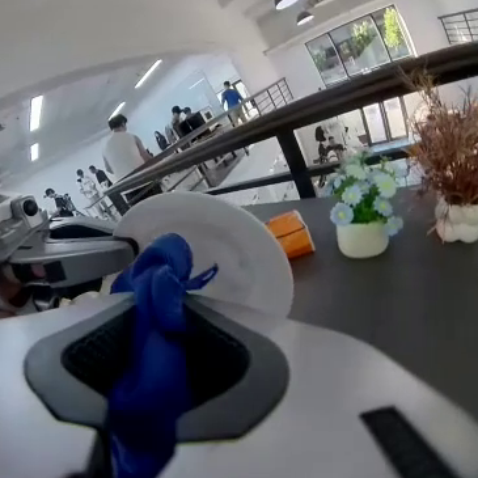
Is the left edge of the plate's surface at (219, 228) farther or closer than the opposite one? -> farther
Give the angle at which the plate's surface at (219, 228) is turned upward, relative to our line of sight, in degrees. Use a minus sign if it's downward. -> -23
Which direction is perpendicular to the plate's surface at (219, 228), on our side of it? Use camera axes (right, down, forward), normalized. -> [-0.08, 0.43, -0.90]
